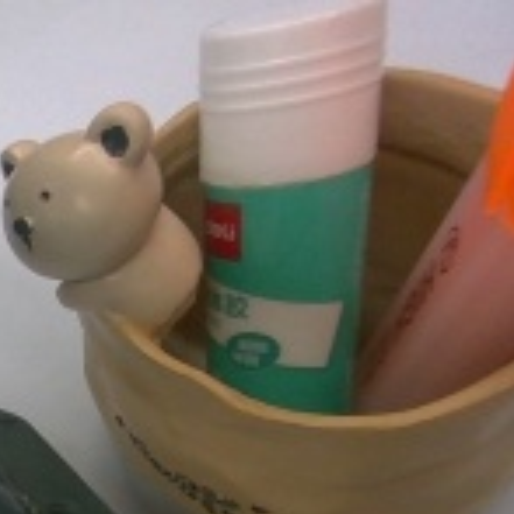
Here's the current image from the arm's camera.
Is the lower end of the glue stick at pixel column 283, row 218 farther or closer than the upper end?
farther
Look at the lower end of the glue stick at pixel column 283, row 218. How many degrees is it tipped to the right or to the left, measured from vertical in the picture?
left by 2°
